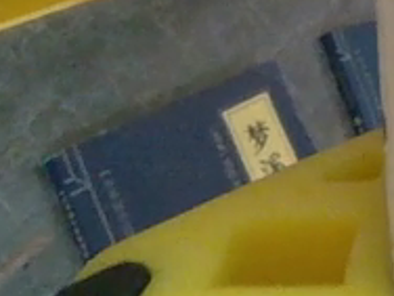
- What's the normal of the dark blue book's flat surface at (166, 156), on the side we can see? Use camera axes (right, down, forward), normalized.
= x=0.54, y=-0.24, z=-0.80
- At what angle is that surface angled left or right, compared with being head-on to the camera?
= 32 degrees right
